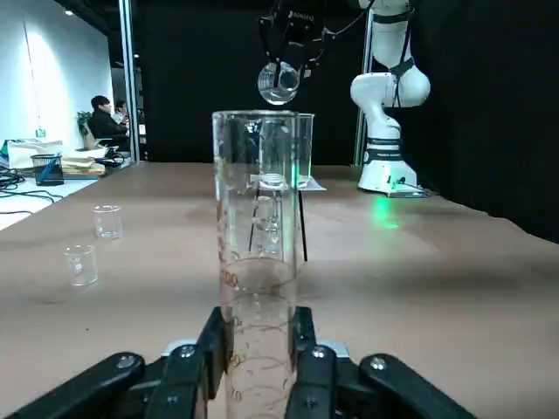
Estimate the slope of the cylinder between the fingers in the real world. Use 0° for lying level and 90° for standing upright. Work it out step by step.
Ends: lower (262, 418); upper (254, 111)
Axis, upper to lower (right, down, forward): x=0.01, y=0.97, z=0.22
Up: x=0.03, y=-0.96, z=-0.26
Result: 87 deg

